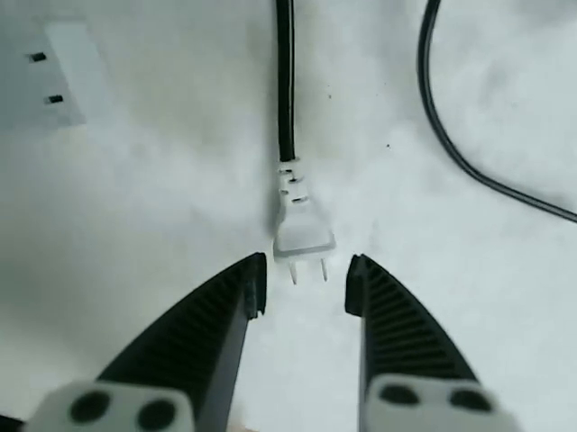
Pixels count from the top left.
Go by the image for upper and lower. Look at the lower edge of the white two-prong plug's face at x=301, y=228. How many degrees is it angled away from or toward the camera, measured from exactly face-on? 17° away.
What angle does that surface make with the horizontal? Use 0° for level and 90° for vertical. 14°.
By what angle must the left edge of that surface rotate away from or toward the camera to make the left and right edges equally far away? Turn it 3° away from the camera.
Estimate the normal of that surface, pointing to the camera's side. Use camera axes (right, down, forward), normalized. (0.02, 0.27, -0.96)
